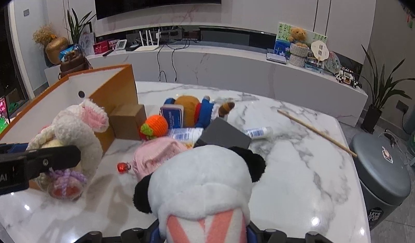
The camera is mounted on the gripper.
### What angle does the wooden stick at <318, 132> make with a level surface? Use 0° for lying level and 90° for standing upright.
0°

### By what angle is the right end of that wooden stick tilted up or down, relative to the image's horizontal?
down by 30°

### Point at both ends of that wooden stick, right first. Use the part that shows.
<357, 156> and <277, 110>

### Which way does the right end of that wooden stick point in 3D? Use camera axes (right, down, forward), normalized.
(0.74, 0.38, -0.55)

